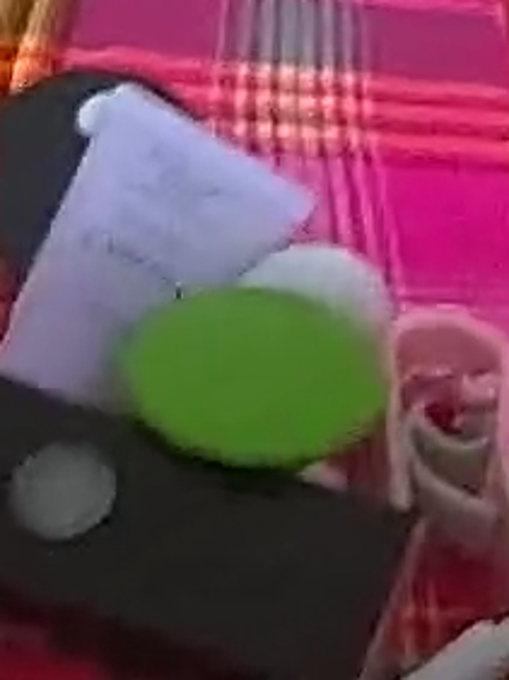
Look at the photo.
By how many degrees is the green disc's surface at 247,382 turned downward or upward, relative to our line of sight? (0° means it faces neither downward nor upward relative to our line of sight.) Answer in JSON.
{"direction": "up", "degrees": 47}
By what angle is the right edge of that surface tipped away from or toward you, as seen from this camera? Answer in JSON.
{"direction": "away", "degrees": 7}
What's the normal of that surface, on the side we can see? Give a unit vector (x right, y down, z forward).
[0.10, -0.74, -0.66]
